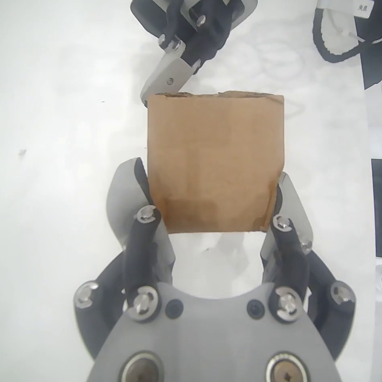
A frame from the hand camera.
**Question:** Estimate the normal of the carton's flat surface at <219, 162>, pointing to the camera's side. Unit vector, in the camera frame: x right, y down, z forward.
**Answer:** (-0.06, 0.14, -0.99)

